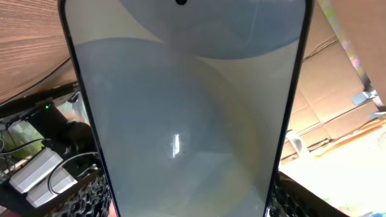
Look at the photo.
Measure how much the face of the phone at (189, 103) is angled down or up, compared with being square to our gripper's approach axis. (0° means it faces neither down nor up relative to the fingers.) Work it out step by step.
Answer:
Normal (right, down, forward): (-0.06, 0.40, -0.92)
Fingers: (0.01, -0.44, 0.90)
Result: 3 degrees up
